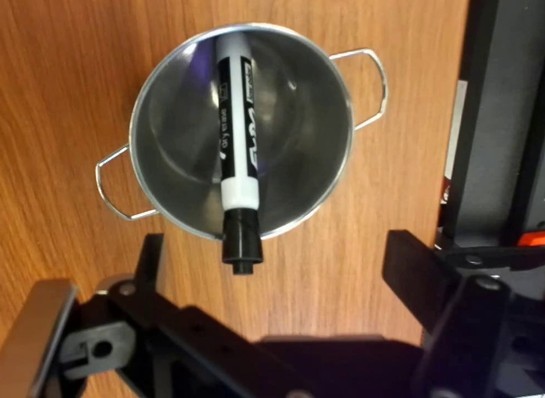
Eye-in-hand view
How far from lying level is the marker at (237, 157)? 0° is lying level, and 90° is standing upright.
40°
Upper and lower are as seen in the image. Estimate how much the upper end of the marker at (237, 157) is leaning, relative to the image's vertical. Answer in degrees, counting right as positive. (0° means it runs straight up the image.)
-3
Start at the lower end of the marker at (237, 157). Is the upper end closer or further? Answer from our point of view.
further
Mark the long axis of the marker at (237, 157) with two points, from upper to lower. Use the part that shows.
(232, 33) and (243, 274)
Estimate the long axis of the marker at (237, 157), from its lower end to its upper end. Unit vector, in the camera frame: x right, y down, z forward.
(-0.07, -0.95, 0.29)
